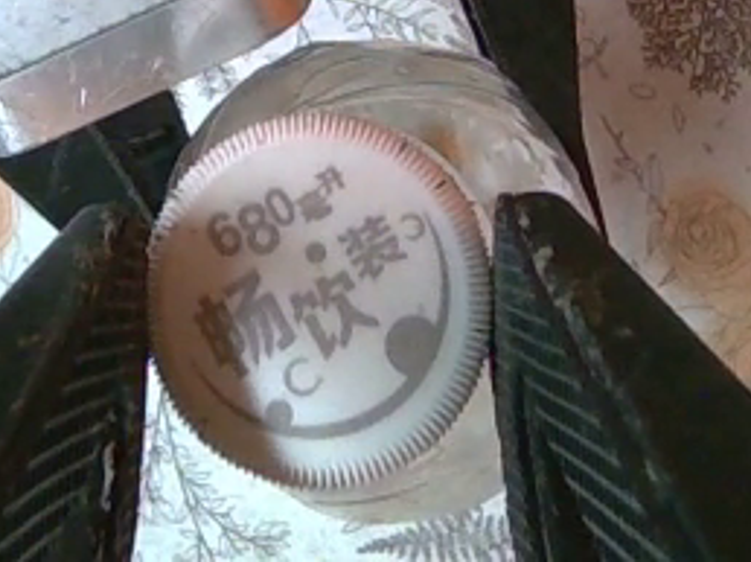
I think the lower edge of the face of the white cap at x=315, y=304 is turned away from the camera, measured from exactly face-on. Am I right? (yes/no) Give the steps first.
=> Normal (right, down, forward): x=-0.05, y=0.16, z=-0.99
Result: yes
